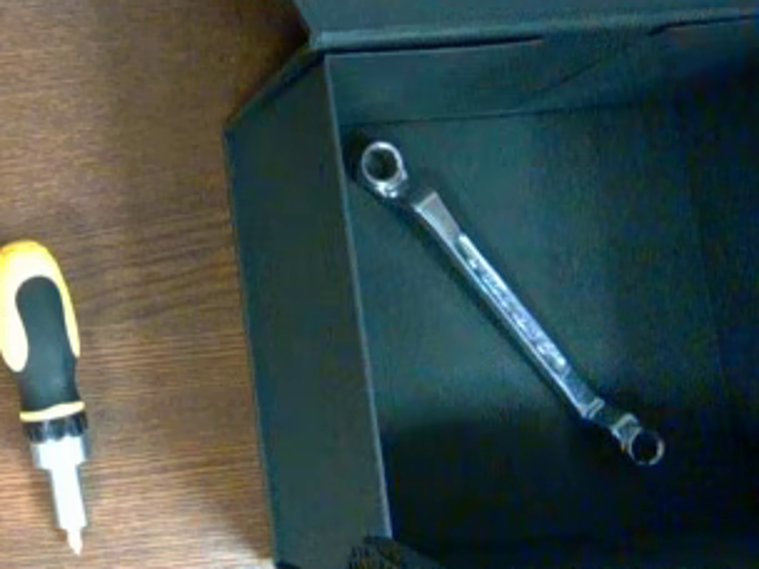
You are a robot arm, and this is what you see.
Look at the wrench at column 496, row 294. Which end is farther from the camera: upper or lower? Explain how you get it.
Ends: upper column 369, row 144; lower column 643, row 468
Axis, lower to upper (right, down, forward): (-0.59, -0.78, -0.22)
Result: the lower end
